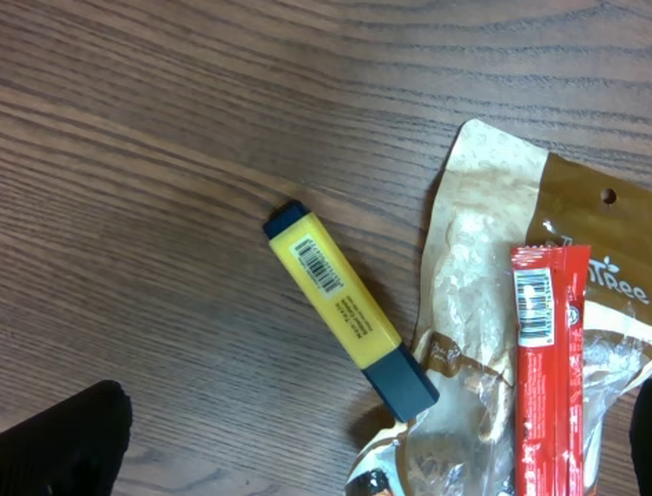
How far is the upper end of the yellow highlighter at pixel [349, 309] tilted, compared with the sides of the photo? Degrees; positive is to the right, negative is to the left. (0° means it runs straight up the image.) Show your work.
Ends: upper [280, 209]; lower [421, 413]
Result: -35
